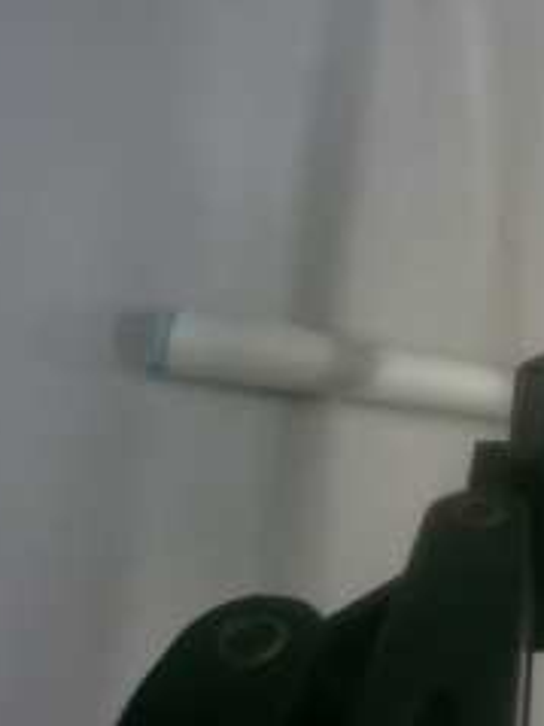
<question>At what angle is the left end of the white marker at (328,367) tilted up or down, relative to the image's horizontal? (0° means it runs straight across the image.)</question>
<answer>Up by 9 deg</answer>
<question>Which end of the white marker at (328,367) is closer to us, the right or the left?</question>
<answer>Left</answer>
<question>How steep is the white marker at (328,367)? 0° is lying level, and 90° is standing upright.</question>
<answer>0 deg</answer>
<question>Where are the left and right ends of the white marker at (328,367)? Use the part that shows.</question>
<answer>(114,333) and (510,397)</answer>
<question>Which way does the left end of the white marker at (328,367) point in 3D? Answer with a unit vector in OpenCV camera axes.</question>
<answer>[-0.91, -0.15, -0.38]</answer>
